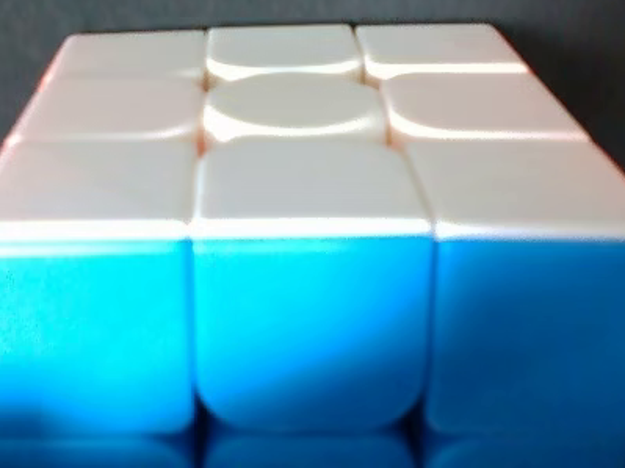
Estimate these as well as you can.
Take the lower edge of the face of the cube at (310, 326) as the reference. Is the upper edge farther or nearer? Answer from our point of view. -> nearer
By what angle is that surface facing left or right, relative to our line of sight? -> right by 4°
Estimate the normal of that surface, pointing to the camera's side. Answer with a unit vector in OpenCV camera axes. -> (0.06, 0.47, -0.88)
